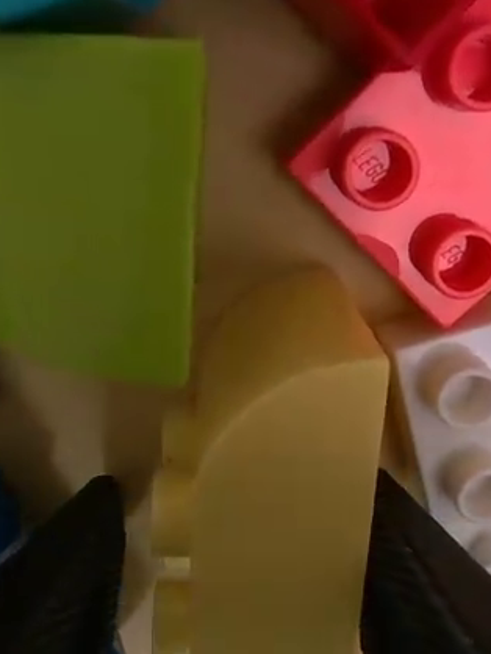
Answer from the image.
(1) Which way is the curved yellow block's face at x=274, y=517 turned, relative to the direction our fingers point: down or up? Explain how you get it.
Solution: Normal (right, down, forward): x=0.00, y=0.37, z=-0.93
Fingers: x=-0.01, y=-0.50, z=0.87
Result: Up
